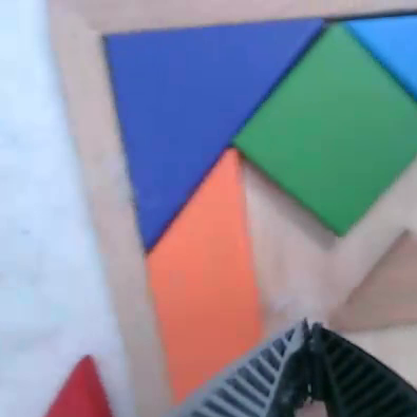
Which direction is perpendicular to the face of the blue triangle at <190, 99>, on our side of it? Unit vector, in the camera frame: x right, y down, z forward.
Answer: [-0.25, 0.10, -0.96]
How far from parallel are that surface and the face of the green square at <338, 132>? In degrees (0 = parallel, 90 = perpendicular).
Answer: 4°.
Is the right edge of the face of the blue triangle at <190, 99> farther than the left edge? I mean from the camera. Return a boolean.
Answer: False
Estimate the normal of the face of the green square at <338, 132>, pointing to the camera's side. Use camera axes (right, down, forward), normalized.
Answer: [-0.18, 0.12, -0.98]
